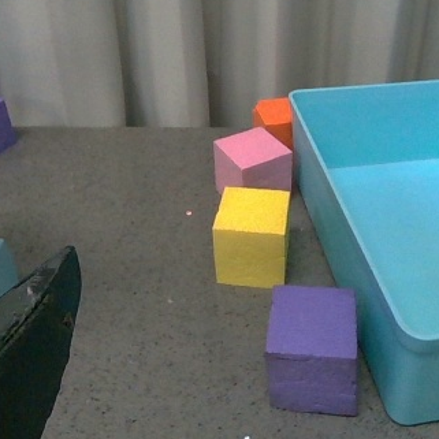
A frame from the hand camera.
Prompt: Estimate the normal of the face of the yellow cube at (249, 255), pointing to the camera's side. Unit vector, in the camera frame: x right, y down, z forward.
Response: [-0.18, 0.67, -0.72]

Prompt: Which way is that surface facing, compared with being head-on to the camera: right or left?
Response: Left

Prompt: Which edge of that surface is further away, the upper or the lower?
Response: Lower

